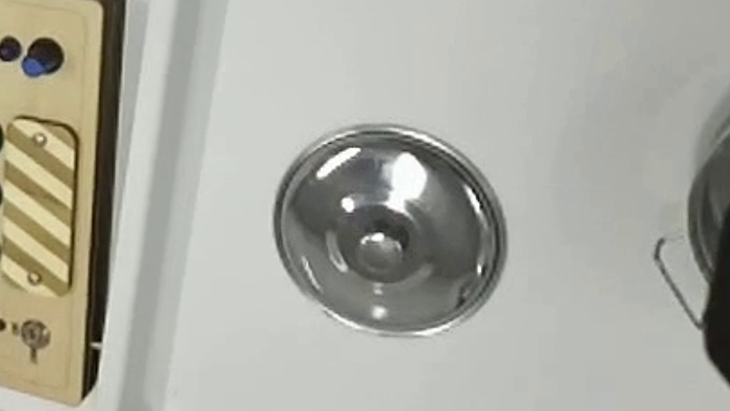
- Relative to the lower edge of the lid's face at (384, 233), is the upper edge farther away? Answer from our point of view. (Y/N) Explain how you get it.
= Normal (right, down, forward): x=-0.23, y=0.39, z=-0.89
Result: N
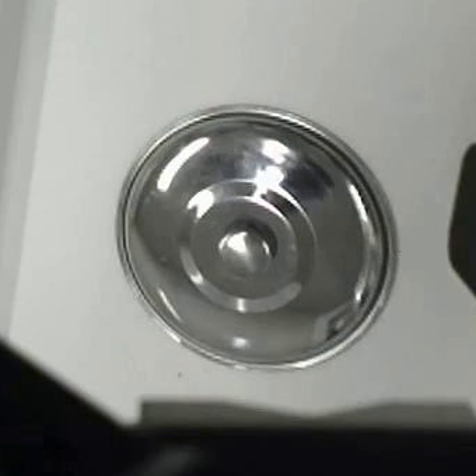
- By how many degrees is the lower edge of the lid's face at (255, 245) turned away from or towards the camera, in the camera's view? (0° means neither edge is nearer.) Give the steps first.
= Normal (right, down, forward): x=-0.19, y=0.29, z=-0.94
Result: Away by 17 degrees.
